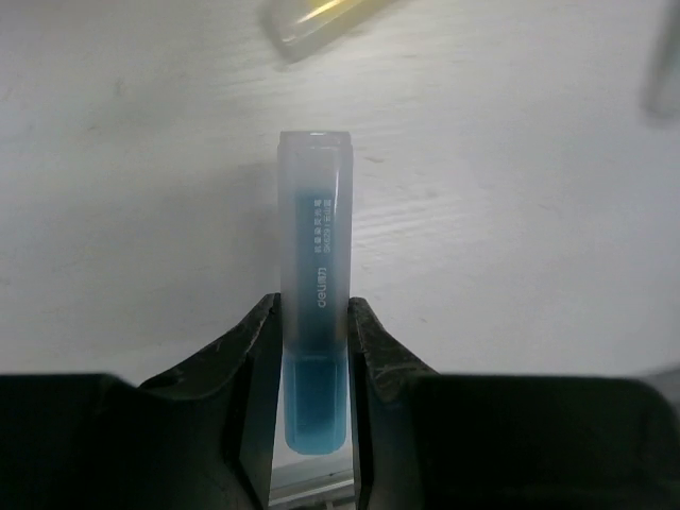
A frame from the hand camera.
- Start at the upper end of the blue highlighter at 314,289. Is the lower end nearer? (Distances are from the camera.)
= no
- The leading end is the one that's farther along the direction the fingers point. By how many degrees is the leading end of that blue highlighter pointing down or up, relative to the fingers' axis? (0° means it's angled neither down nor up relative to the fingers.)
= 51 deg up
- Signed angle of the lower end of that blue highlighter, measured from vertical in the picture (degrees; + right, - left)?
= -1
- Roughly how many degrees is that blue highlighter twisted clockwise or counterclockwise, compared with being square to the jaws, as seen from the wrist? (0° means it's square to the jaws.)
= 3 deg clockwise
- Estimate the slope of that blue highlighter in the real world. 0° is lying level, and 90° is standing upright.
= 4 deg
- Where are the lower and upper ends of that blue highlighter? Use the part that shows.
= 310,455 and 318,131
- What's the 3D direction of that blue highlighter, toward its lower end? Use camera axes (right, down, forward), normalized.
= x=-0.04, y=0.98, z=0.19
